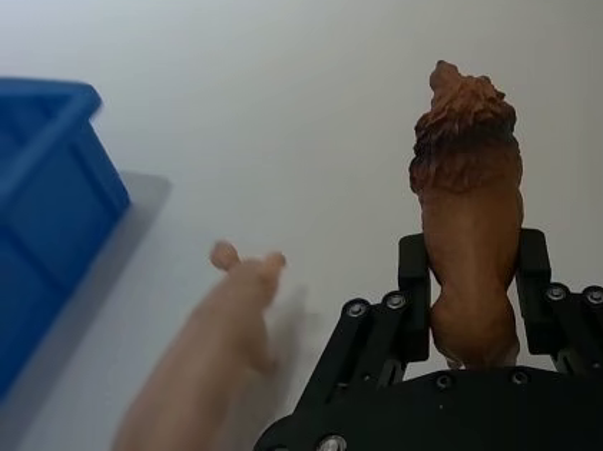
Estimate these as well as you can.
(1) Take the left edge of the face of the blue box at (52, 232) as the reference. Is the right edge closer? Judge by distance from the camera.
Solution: No
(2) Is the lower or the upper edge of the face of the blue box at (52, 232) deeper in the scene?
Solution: The lower edge
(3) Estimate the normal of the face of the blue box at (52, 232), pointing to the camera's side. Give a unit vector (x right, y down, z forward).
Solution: (0.97, 0.09, -0.25)
